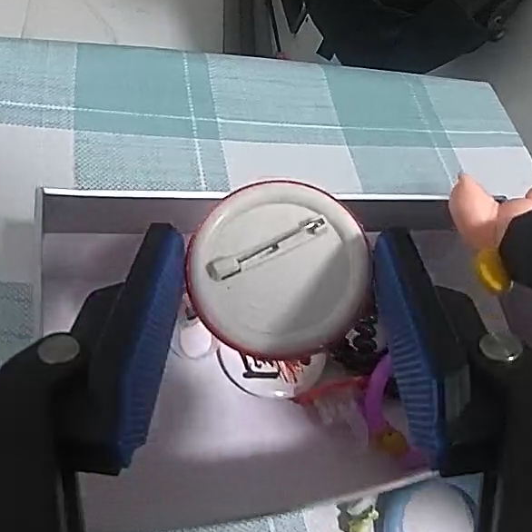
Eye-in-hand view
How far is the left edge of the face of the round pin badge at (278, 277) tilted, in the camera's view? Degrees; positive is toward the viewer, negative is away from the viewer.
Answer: 1
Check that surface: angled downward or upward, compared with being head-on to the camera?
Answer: up
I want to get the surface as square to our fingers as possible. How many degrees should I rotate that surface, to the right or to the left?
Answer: 0 deg
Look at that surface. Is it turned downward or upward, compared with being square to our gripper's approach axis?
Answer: up
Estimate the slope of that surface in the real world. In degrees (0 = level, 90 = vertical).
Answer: 25 deg
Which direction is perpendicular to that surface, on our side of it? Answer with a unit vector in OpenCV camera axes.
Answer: x=0.00, y=-0.21, z=-0.98
